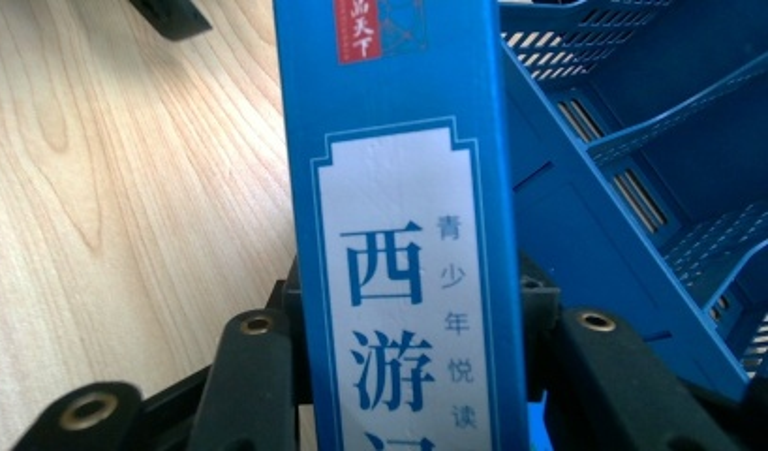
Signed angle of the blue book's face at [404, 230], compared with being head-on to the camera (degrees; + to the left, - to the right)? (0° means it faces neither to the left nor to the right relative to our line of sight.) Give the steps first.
Normal (right, down, forward): [-0.18, 0.10, -0.98]
Result: 8

